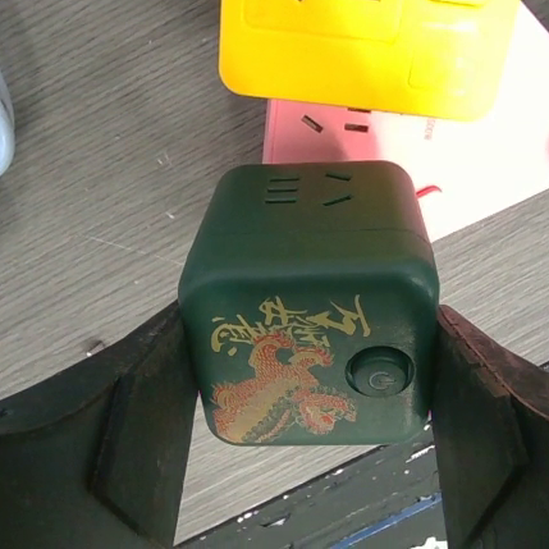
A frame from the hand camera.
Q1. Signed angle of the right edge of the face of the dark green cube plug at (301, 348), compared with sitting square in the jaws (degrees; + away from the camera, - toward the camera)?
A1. 0

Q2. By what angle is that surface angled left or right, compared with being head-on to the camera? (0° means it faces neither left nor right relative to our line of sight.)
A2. 1 deg left

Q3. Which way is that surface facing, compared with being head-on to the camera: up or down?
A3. down

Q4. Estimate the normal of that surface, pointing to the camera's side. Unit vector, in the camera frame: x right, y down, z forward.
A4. x=-0.06, y=0.51, z=-0.86

